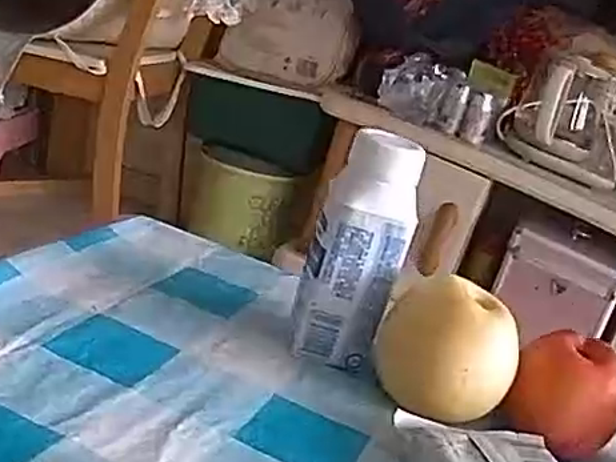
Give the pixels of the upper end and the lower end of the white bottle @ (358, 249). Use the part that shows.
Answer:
(392, 133) and (322, 365)
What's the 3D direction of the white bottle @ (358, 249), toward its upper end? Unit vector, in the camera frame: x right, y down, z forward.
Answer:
x=0.26, y=-0.94, z=-0.24
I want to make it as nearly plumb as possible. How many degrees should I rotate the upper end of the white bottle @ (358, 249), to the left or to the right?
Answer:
Turn it right by 2 degrees.
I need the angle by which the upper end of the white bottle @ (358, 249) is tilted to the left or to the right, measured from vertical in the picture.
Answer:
Right by 17 degrees.
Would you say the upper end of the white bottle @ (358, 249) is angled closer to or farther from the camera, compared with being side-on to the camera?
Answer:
Closer.
